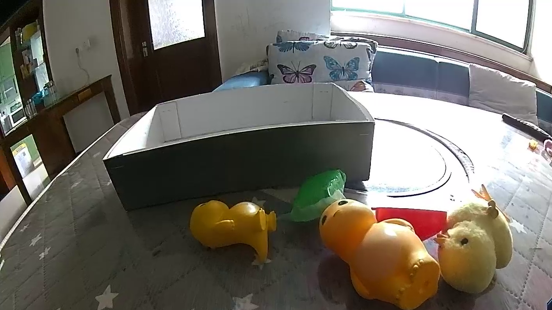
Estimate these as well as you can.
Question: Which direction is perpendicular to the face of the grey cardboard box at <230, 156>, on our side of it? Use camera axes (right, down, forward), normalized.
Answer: x=0.06, y=0.48, z=-0.88

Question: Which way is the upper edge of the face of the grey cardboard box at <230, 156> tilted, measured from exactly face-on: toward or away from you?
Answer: toward me

